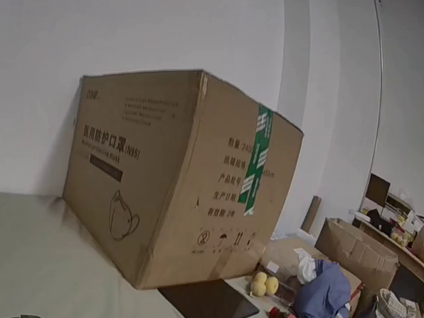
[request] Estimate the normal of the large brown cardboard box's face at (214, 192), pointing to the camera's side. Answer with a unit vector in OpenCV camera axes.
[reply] (0.71, 0.25, -0.66)
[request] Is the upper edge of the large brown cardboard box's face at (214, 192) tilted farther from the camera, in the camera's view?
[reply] nope
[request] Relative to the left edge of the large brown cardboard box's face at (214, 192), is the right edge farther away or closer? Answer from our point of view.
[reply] farther away
